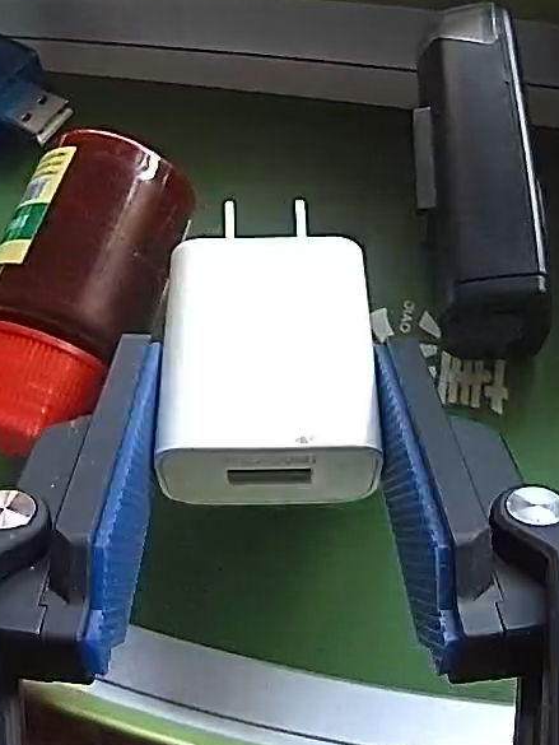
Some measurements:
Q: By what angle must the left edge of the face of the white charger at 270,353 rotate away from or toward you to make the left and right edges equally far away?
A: Turn it toward me by 2°
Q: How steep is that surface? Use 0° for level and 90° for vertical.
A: 9°
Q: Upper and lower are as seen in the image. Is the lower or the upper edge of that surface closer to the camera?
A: Lower
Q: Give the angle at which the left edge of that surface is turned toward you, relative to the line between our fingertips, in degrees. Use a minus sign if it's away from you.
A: -2
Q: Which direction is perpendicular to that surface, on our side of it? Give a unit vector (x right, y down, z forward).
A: (-0.02, -0.51, -0.86)
